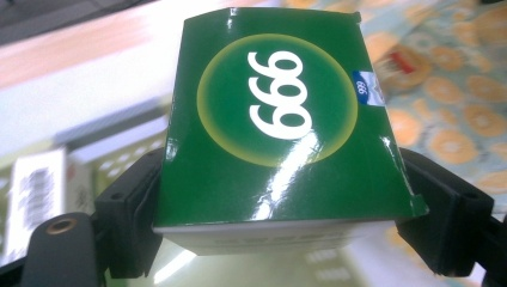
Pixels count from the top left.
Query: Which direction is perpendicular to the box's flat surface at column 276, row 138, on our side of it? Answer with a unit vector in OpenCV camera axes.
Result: [0.01, -0.44, -0.90]
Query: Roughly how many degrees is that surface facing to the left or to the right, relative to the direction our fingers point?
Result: 1 deg to the right.
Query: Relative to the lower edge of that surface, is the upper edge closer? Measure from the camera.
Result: No.
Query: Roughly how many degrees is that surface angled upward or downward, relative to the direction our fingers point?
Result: 44 deg upward.
